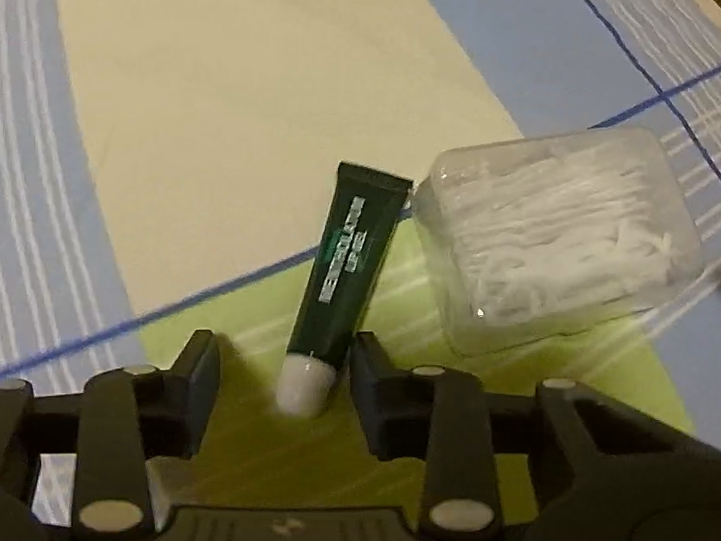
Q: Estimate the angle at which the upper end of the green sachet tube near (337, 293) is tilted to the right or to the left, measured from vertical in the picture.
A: Right by 19 degrees.
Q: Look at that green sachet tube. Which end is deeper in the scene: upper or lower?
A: Lower.
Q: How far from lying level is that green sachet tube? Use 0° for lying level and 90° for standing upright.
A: 28 degrees.
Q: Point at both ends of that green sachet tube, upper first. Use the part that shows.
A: (379, 170) and (292, 416)
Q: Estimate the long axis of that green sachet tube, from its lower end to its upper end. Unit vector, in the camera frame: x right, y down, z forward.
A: x=0.33, y=-0.94, z=-0.13
